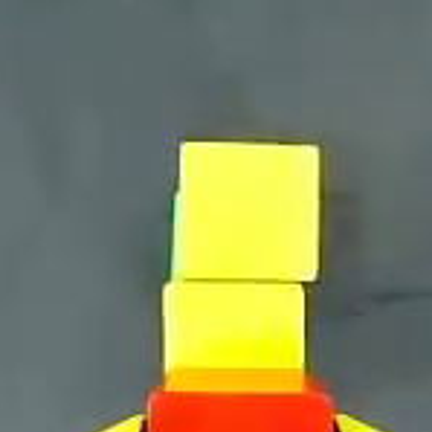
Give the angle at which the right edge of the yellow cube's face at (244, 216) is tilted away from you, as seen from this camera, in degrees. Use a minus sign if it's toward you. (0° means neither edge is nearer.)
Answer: -1
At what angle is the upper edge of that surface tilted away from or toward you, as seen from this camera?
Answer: away by 6 degrees
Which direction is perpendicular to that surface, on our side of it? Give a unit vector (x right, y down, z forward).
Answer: (-0.06, -0.11, -0.99)
